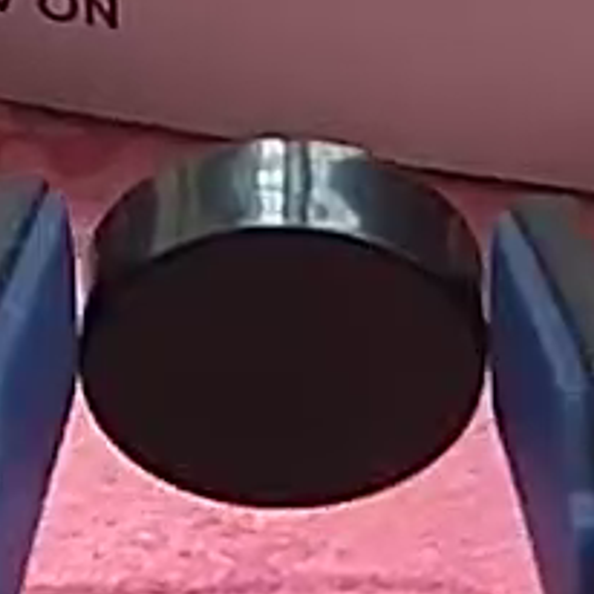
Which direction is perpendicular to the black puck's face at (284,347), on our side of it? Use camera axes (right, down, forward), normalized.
(-0.05, 0.56, -0.83)
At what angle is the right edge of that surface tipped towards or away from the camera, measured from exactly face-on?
4 degrees towards
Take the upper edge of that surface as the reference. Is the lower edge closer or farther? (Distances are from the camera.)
farther
